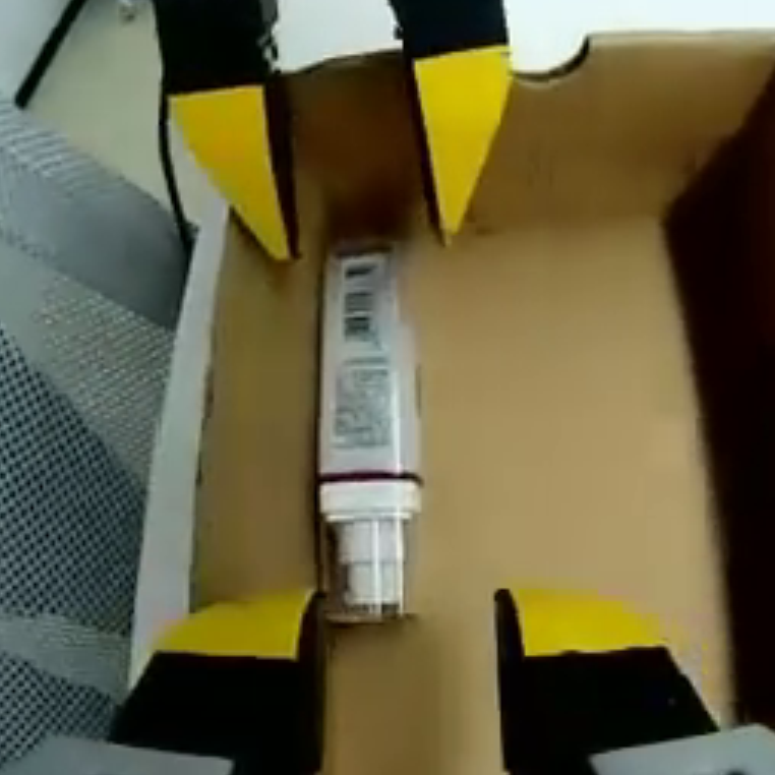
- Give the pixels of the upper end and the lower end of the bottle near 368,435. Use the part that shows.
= 363,248 and 375,620
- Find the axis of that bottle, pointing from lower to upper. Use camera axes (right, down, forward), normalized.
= [-0.04, -0.96, 0.29]
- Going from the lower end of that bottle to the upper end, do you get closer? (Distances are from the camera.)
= No
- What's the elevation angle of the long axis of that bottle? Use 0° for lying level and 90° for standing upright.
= 5 deg
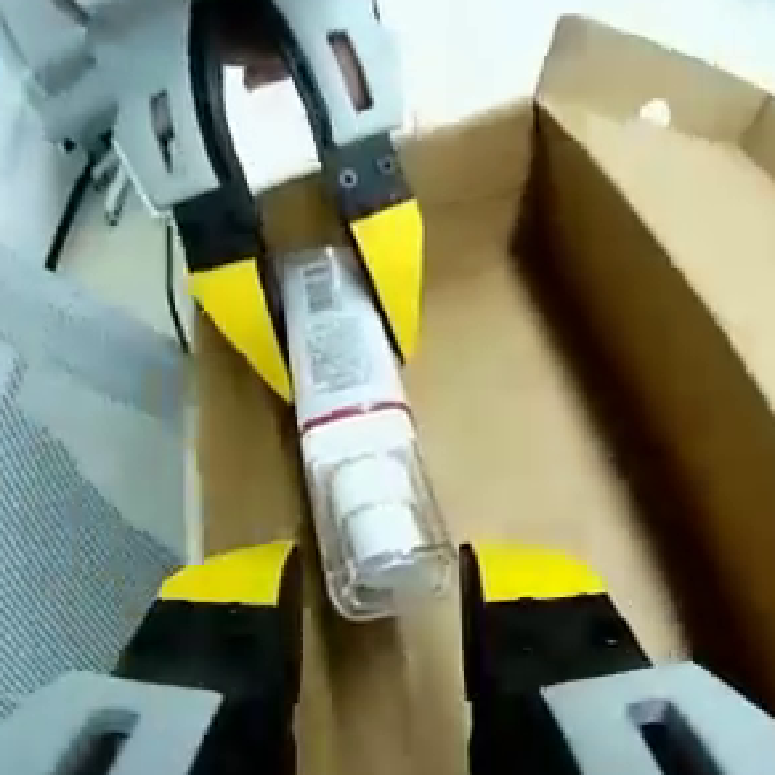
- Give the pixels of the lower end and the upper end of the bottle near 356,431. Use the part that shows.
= 404,611 and 311,248
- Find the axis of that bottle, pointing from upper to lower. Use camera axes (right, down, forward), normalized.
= [0.24, 0.76, -0.60]
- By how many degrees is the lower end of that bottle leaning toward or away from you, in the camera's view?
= Toward me by 38 deg
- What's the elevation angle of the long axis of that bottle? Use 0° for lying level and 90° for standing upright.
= 4 deg
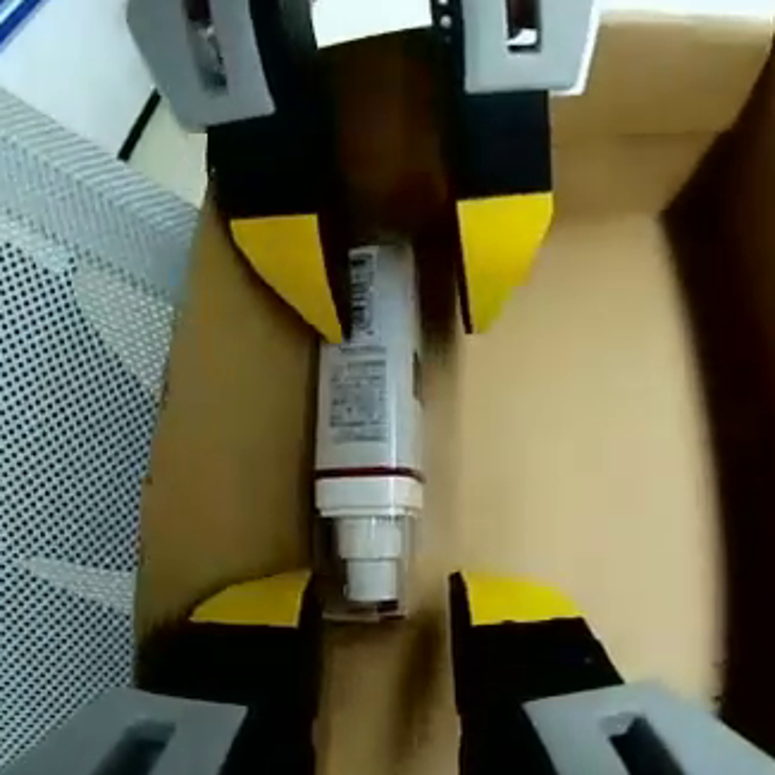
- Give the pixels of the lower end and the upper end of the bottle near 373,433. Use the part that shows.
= 365,620 and 382,245
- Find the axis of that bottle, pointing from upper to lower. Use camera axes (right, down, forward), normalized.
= [-0.04, 0.96, -0.26]
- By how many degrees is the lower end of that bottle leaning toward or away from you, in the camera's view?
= Toward me by 11 deg
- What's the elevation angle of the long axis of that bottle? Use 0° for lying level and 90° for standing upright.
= 5 deg
